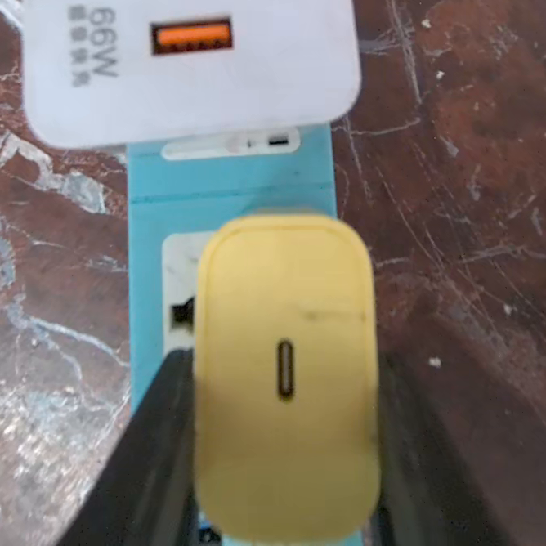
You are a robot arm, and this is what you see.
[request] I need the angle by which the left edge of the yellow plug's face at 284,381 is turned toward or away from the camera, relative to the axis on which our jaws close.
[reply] 2° away
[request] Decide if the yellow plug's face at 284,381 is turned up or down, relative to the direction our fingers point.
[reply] Up
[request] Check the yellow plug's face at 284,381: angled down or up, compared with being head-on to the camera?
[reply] Down
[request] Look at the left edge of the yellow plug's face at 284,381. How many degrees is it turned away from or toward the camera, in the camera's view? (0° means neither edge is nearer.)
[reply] 2° away
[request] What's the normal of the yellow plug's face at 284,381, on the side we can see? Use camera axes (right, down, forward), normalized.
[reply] [-0.05, 0.14, -0.99]
